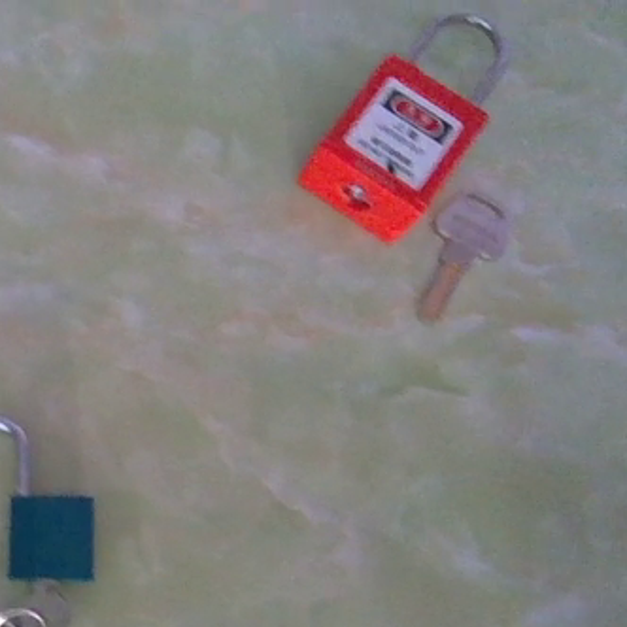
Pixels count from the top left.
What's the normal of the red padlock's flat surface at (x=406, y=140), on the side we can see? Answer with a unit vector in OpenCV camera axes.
x=0.36, y=-0.38, z=-0.85

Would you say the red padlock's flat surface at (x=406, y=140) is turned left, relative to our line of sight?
No.

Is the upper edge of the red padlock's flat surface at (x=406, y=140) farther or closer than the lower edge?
Farther.

